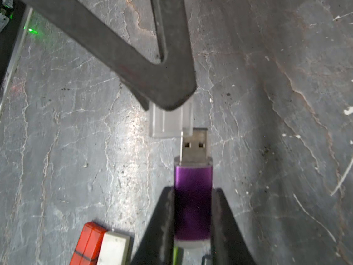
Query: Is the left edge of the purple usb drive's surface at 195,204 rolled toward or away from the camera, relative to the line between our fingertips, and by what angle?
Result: Toward the camera by 5 degrees.
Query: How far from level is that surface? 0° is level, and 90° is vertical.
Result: 20 degrees.
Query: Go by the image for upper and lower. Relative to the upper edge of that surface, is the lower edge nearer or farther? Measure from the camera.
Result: Farther.
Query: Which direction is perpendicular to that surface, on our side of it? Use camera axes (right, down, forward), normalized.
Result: [0.00, 0.14, -0.99]
